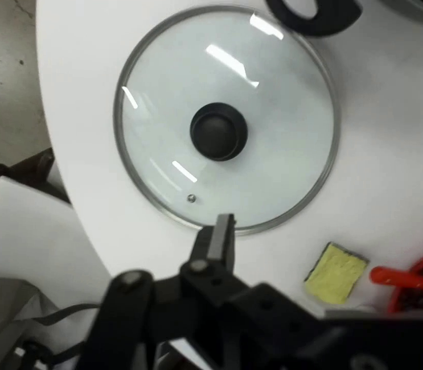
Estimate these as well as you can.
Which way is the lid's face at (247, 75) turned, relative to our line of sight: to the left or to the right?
To the left
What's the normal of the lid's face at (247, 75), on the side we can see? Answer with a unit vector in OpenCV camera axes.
[-0.25, 0.29, -0.92]
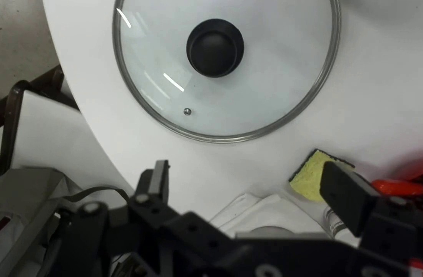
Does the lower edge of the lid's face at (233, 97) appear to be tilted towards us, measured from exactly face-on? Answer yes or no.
No
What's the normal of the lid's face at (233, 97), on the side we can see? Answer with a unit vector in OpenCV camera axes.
[-0.14, 0.47, -0.87]
